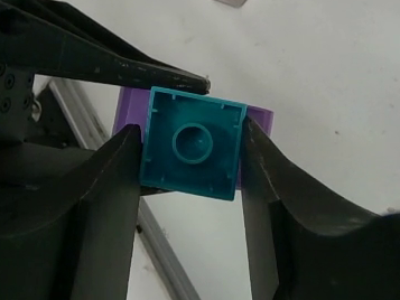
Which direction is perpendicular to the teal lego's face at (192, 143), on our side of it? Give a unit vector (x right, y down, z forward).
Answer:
[-0.01, 0.07, -1.00]
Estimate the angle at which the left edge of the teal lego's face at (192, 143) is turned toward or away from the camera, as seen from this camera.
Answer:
away by 1 degree
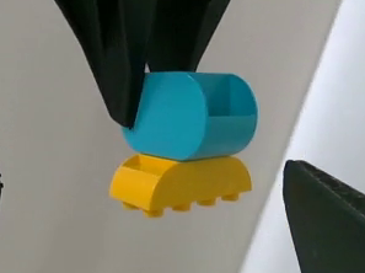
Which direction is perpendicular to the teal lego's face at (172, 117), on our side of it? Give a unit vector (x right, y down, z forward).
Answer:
[-0.75, 0.03, -0.66]
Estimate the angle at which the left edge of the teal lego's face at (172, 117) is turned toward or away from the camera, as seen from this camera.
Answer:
away by 50 degrees
